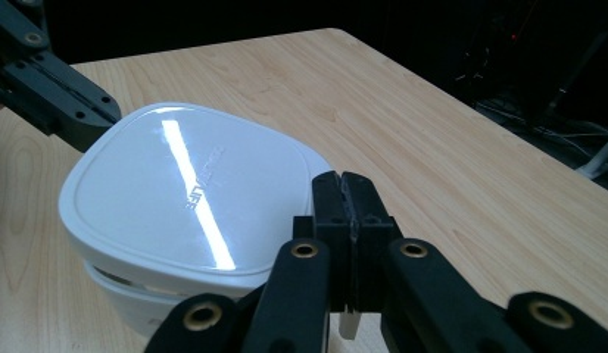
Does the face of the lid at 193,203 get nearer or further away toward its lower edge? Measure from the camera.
nearer
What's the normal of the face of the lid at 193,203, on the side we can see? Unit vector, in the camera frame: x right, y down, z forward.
(0.29, -0.62, -0.73)
